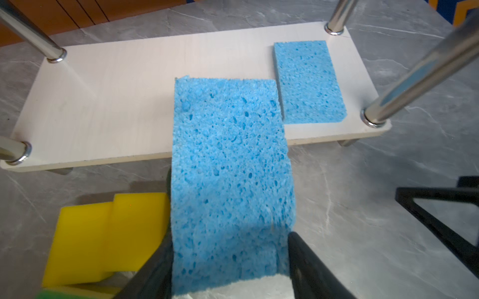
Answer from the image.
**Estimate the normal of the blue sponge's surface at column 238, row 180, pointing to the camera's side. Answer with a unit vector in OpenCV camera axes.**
(0.12, -0.34, -0.93)

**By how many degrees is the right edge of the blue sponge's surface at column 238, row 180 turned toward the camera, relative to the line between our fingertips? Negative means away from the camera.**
-4

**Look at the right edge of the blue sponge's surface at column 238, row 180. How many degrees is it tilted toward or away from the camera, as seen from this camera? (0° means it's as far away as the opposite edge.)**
7° away from the camera

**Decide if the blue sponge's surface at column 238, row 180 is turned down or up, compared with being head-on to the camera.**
up

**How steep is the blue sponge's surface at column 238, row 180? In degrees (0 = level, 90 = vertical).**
7°

